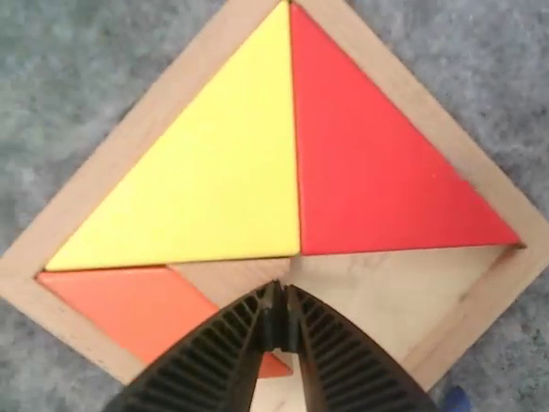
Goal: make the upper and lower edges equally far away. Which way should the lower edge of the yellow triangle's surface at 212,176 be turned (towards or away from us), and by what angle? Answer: Turn it 2° towards us.
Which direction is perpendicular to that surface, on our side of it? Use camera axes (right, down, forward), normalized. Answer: (0.04, 0.11, -0.99)
